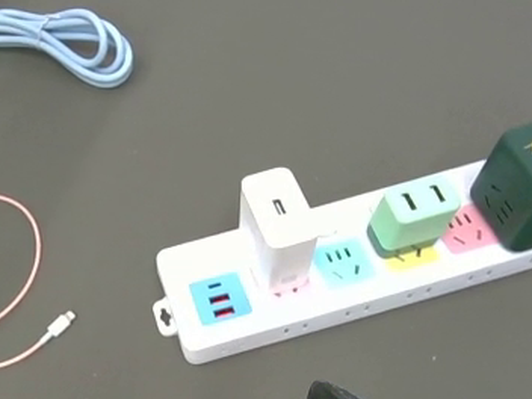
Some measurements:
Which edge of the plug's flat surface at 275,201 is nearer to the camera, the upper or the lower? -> lower
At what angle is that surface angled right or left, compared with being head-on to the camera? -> 6 deg right
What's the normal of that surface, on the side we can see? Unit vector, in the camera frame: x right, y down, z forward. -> (0.08, -0.58, -0.81)
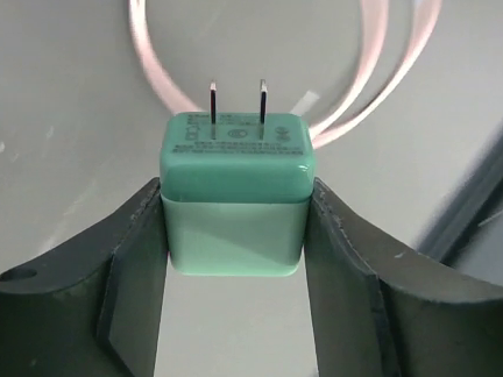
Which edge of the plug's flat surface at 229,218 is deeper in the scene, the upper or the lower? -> lower
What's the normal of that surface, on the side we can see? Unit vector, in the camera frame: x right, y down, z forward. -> (0.01, 0.66, -0.75)
